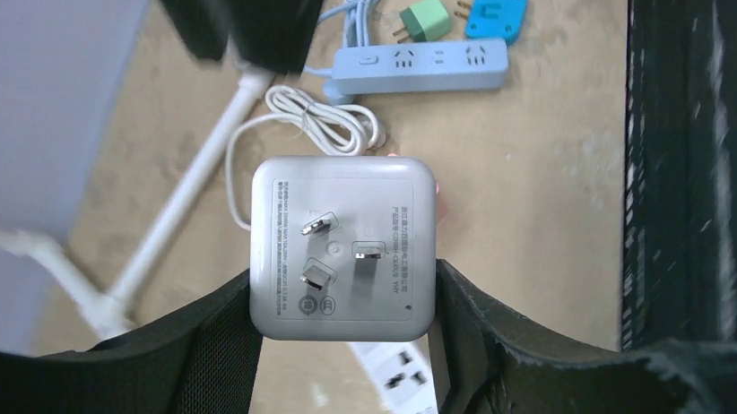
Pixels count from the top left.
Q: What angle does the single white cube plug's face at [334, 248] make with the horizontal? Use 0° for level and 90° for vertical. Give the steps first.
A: Normal (right, down, forward): (-0.02, -0.09, -1.00)
Up: (-0.35, -0.26, -0.90)
Result: 22°
